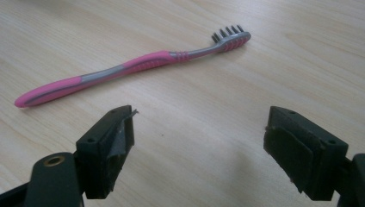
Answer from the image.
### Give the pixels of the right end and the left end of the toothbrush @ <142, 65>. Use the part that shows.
<251, 36> and <12, 100>

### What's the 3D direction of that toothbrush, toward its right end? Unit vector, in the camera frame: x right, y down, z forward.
[0.94, -0.29, 0.15]

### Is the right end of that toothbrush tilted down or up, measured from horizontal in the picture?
up

